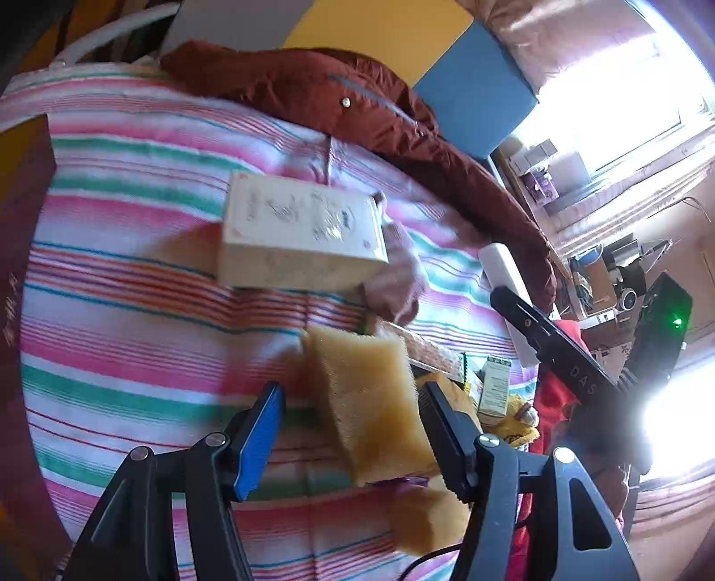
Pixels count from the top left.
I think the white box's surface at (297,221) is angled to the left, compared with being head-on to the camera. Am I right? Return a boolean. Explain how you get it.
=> Normal (right, down, forward): x=0.50, y=-0.33, z=-0.80
Result: false
